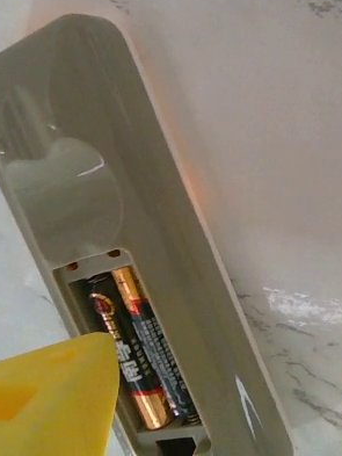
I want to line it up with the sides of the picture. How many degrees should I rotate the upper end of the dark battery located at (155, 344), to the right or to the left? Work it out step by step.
Ends: upper (120, 268); lower (193, 426)
Result: Turn it right by 25°.
